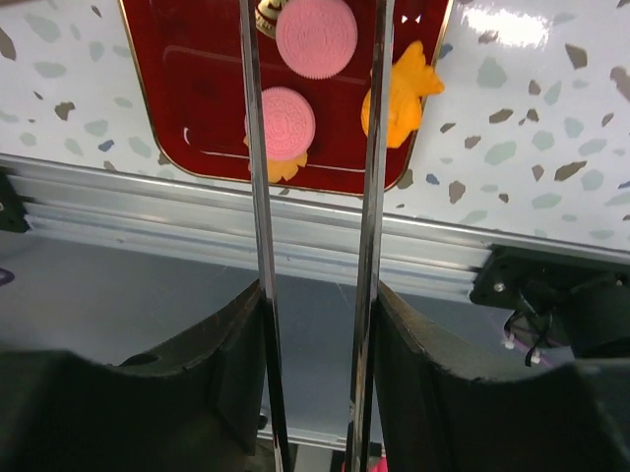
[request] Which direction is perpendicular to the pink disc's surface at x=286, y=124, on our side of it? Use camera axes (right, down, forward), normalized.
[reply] [-0.20, 0.35, -0.92]
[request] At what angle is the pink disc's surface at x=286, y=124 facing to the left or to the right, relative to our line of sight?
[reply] 16° to the left
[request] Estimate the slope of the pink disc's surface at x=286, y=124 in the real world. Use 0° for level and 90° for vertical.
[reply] 23°
